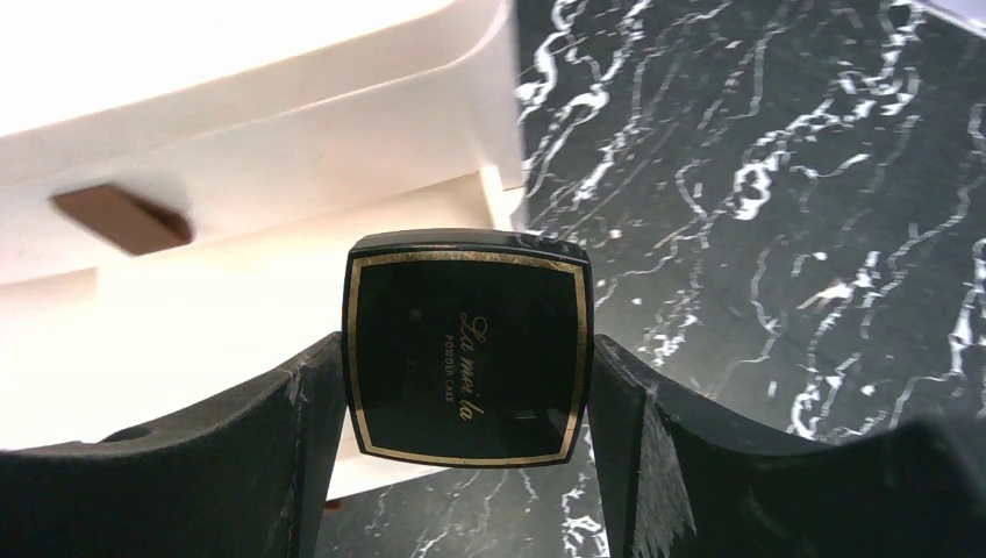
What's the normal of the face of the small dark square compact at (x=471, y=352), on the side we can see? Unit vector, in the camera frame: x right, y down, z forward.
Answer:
x=-0.05, y=0.17, z=-0.98
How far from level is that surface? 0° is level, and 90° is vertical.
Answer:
19°
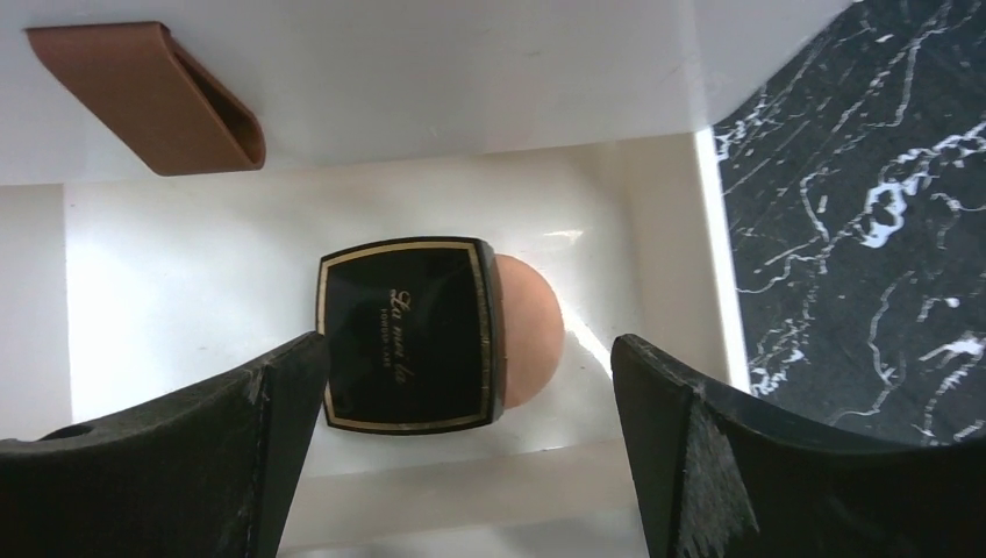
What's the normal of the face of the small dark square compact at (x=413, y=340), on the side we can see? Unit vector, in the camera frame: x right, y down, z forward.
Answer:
x=-0.13, y=-0.10, z=-0.99
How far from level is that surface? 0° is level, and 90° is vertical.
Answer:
8°
